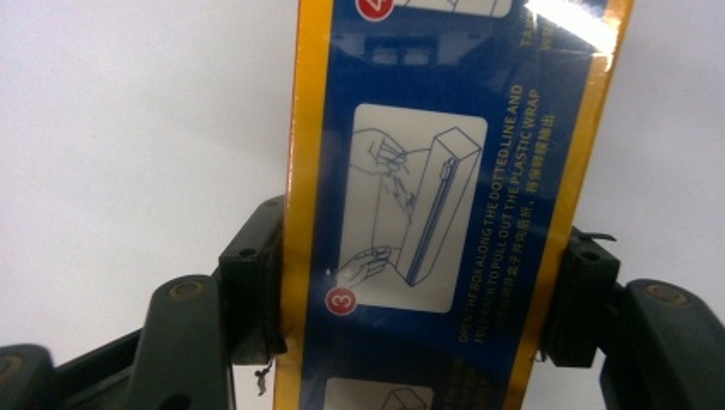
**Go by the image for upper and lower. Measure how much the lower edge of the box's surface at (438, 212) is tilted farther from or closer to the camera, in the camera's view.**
17 degrees farther

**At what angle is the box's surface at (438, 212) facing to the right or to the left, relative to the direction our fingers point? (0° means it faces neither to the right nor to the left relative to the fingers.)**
2 degrees left

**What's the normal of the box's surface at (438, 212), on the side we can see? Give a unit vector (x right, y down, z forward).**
x=-0.03, y=0.26, z=-0.96

